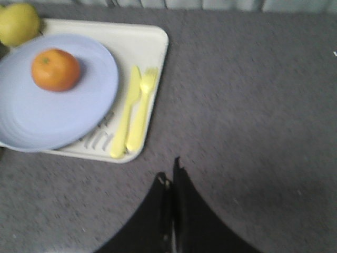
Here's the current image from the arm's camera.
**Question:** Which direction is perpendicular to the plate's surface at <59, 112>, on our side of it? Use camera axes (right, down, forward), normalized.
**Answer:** [-0.08, -0.36, -0.93]

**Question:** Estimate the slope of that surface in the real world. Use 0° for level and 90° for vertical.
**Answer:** 1 degree.

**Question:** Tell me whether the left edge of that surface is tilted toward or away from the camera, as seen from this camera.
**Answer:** Away.

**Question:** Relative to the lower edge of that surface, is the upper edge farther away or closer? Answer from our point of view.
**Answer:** Farther away.

